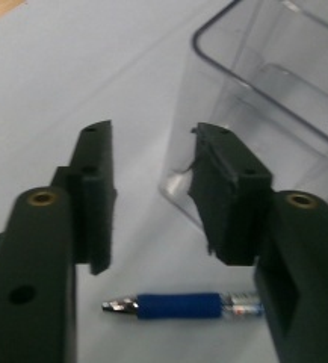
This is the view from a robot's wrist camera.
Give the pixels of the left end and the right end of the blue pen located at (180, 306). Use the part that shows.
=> (101, 307) and (262, 305)
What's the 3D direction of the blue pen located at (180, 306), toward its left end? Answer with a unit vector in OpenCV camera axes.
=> x=-1.00, y=0.01, z=-0.09
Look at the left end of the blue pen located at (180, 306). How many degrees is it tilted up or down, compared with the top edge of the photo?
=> 1° down.
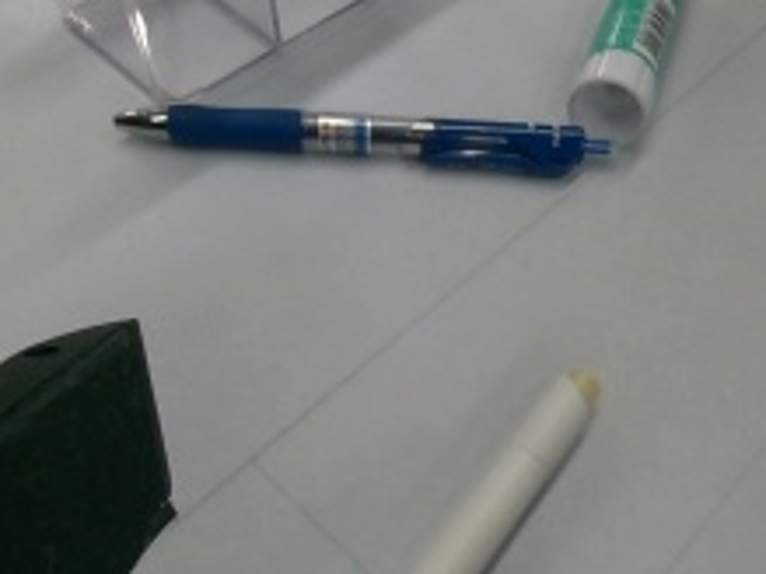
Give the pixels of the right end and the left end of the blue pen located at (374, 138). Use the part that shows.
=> (609, 157) and (116, 117)
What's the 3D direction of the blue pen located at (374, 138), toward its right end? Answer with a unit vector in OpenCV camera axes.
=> x=1.00, y=0.05, z=-0.04
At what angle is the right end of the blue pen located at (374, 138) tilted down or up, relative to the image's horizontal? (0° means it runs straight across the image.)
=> 5° down.
